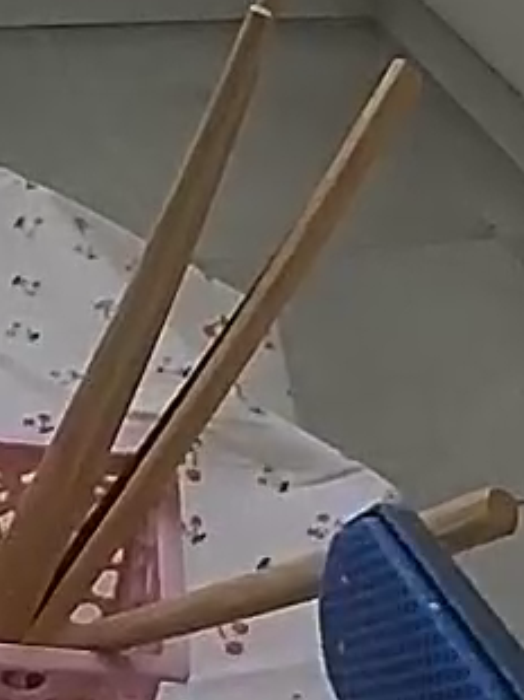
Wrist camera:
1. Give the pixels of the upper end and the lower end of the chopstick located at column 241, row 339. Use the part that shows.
column 411, row 66 and column 54, row 601
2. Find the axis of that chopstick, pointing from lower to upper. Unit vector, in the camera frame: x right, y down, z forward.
[0.56, -0.83, -0.05]
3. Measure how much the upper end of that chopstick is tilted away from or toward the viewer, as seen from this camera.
toward the viewer by 3 degrees
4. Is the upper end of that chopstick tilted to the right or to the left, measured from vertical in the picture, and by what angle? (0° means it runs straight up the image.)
to the right by 34 degrees
